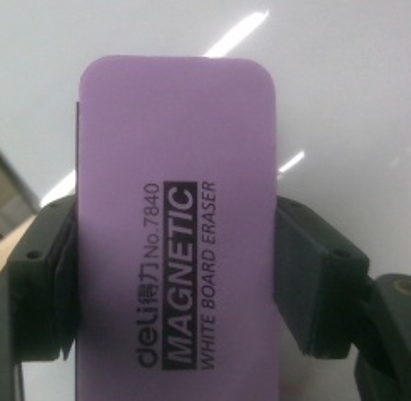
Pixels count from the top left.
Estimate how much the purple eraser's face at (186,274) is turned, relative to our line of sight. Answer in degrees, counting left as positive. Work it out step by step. Normal (right, down, forward): [0.14, 0.01, -0.99]
Result: -5
